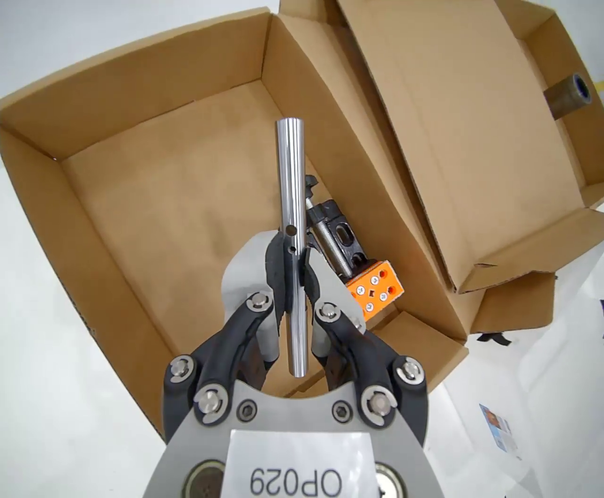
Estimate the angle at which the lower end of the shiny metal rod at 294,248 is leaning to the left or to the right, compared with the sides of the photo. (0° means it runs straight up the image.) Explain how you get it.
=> Ends: lower 298,377; upper 290,117
Result: 2 degrees to the right
